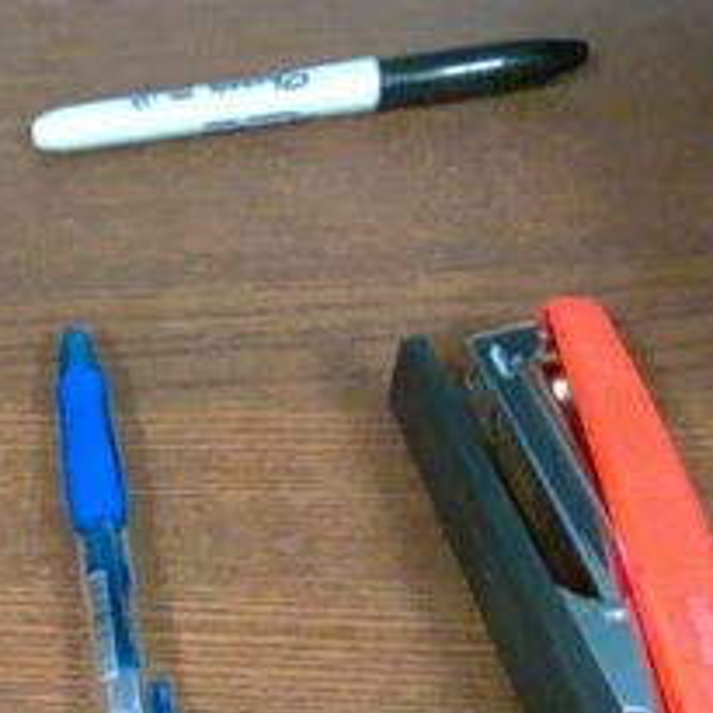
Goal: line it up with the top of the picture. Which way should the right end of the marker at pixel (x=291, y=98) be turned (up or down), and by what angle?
Turn it down by 8°
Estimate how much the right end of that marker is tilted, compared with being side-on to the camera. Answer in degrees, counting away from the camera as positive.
10
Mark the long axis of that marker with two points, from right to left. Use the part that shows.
(x=586, y=57) and (x=32, y=134)
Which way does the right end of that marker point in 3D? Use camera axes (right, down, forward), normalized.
[0.98, -0.08, 0.21]
